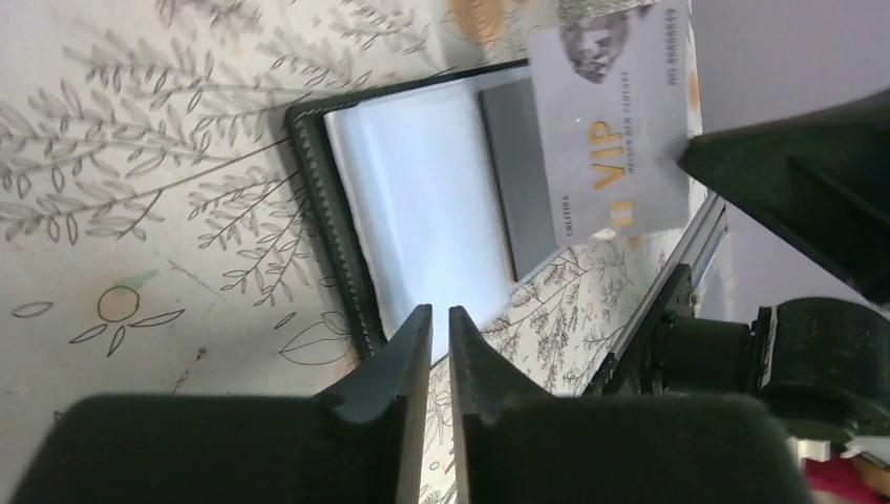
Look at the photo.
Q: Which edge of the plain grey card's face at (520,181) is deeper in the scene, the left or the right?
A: the right edge
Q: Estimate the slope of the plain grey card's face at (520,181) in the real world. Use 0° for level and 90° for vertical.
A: 1 deg
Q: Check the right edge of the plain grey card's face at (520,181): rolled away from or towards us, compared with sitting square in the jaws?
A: away from us
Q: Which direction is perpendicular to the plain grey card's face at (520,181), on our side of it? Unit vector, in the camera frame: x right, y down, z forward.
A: [0.75, 0.01, -0.66]
